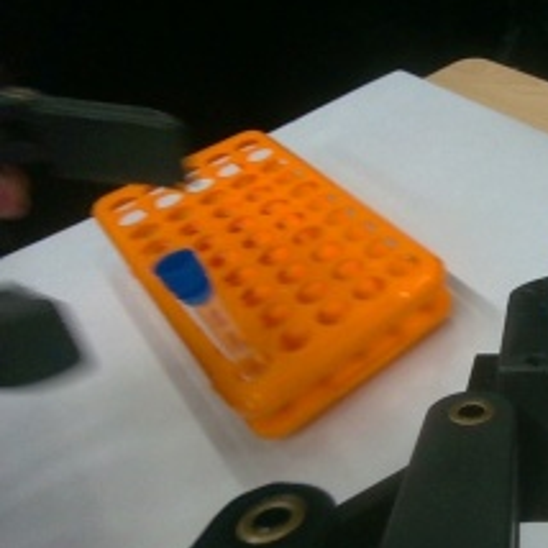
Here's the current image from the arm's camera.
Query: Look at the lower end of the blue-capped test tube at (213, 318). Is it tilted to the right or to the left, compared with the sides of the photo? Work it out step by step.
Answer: Ends: lower (256, 376); upper (168, 255)
Result: to the right
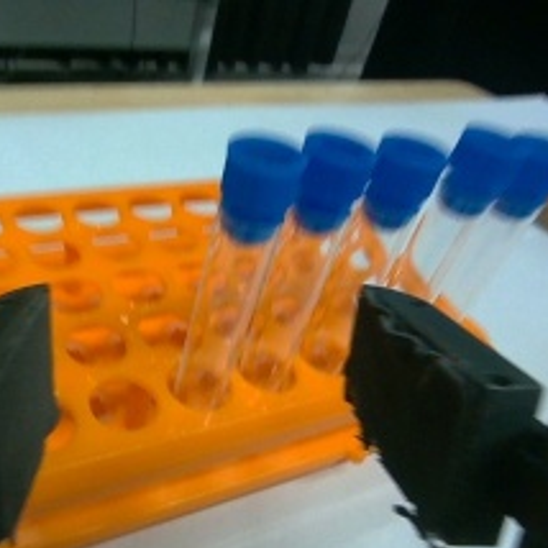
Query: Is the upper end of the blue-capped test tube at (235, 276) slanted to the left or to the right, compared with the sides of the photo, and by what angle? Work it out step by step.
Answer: Ends: upper (278, 141); lower (193, 406)
Result: 18° to the right
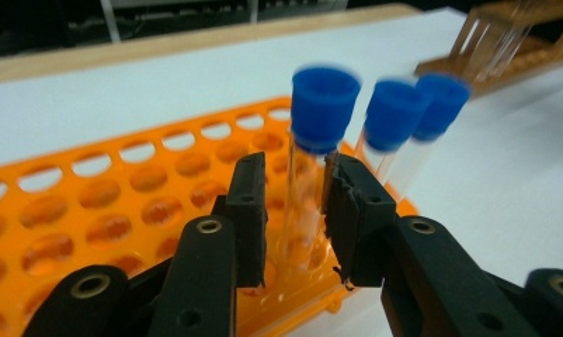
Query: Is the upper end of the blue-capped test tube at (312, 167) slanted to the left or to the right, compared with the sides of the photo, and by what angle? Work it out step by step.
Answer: Ends: upper (328, 67); lower (295, 266)
Result: 9° to the right
